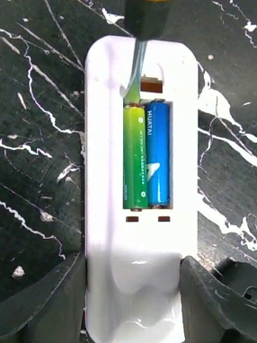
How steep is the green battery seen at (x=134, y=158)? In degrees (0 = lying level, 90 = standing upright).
1°
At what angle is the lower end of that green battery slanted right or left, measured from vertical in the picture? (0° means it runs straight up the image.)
3° right
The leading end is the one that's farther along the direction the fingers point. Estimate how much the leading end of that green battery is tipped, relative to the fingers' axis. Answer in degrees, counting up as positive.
43
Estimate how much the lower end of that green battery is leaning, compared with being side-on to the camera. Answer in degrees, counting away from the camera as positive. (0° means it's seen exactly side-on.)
-8
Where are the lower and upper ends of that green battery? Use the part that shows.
(x=136, y=209) and (x=131, y=105)
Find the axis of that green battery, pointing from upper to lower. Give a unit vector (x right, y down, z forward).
x=0.04, y=0.99, z=-0.10
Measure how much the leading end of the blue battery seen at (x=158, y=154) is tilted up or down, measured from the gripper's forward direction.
41° up
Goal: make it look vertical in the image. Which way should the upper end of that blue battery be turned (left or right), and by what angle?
turn it 1° left
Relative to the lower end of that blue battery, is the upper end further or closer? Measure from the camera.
further
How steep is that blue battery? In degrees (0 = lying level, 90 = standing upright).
1°
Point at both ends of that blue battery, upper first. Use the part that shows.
(x=159, y=100) and (x=157, y=206)
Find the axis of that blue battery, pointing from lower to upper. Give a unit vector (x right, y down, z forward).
x=0.02, y=-0.99, z=0.12
